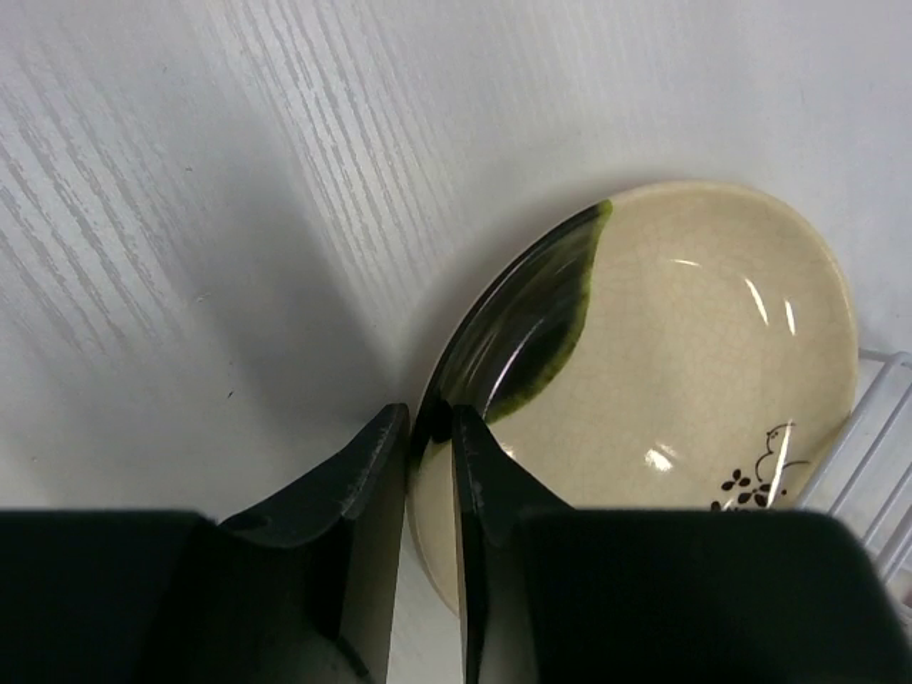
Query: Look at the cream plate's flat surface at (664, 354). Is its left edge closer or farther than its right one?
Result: closer
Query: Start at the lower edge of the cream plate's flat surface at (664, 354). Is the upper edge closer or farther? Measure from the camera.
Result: closer
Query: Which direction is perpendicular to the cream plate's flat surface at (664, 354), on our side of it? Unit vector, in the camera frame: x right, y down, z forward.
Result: [0.30, 0.27, -0.91]
